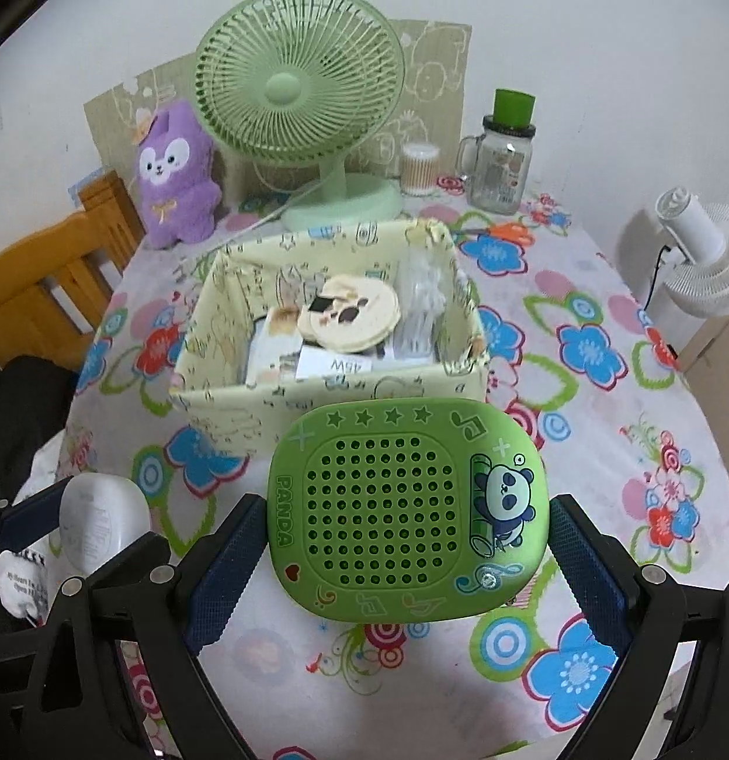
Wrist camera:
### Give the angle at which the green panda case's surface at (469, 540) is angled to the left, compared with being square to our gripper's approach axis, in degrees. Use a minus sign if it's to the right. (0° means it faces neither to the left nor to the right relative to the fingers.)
1

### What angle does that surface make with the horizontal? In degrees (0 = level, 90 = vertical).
12 deg

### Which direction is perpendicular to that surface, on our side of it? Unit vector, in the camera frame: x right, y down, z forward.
(-0.13, -0.37, -0.92)

